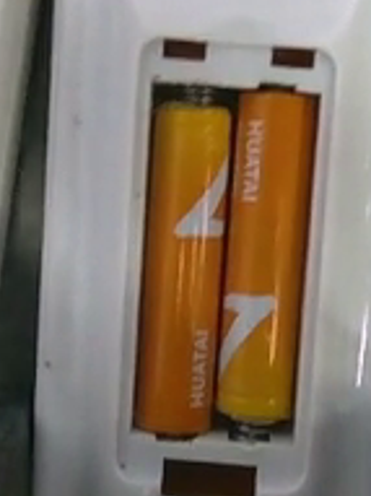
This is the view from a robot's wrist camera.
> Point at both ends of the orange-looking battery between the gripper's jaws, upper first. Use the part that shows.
column 192, row 89 and column 176, row 436
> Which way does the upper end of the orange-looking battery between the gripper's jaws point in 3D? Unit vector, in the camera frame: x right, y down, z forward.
x=0.05, y=-1.00, z=-0.06
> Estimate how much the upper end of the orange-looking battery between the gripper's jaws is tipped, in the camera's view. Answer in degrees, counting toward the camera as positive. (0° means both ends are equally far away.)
5
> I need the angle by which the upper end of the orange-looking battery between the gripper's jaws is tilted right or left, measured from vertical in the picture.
3 degrees right
